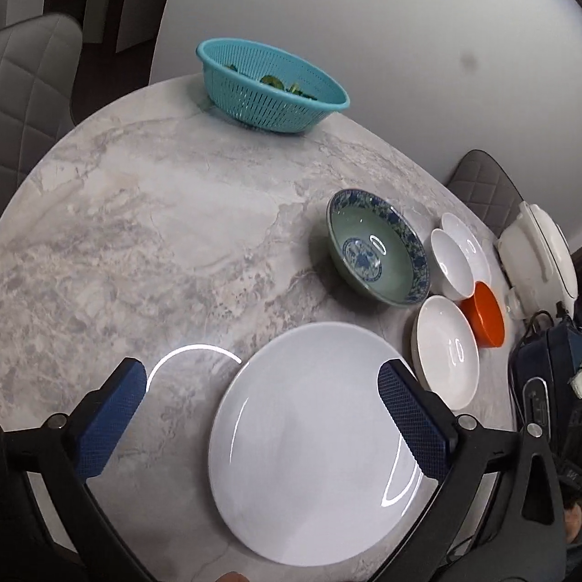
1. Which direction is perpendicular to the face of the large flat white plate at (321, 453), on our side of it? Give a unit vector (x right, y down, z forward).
(0.43, -0.41, -0.80)
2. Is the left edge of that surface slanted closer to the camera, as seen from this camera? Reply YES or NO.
YES
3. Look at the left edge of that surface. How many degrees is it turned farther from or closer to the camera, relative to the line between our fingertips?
closer to the camera by 20°
